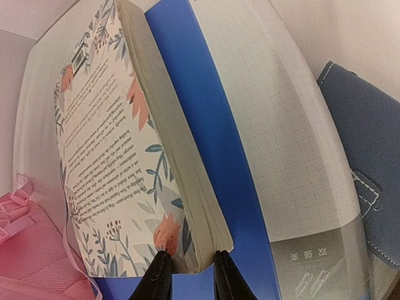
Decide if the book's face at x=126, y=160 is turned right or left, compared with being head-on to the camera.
Left

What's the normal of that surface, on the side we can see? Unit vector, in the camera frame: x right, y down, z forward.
(-0.55, -0.01, -0.84)

